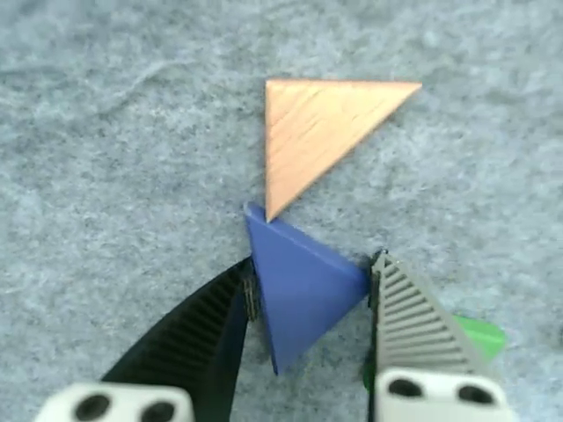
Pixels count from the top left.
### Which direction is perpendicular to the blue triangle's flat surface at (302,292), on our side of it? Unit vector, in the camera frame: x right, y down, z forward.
(-0.01, 0.41, -0.91)

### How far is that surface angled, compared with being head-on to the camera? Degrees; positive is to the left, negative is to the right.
-3

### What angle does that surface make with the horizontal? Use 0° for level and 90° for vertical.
6 degrees.

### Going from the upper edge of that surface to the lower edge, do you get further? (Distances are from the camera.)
Yes.

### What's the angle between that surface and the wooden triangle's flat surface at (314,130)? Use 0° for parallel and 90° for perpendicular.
3 degrees.

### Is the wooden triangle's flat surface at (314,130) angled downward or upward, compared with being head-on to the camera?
Downward.

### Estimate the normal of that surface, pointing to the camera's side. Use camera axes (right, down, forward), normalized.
(-0.03, 0.46, -0.89)

